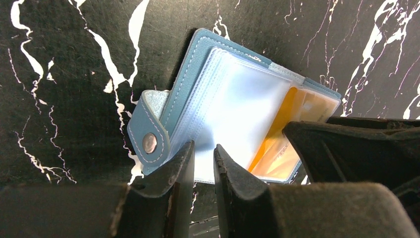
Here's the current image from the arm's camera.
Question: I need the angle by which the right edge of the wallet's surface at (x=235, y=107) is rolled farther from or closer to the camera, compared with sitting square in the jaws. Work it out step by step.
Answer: Normal (right, down, forward): x=0.39, y=0.44, z=-0.81
Line between the fingertips: x=1.00, y=0.00, z=0.02
Result: Farther from the camera by 22 degrees.

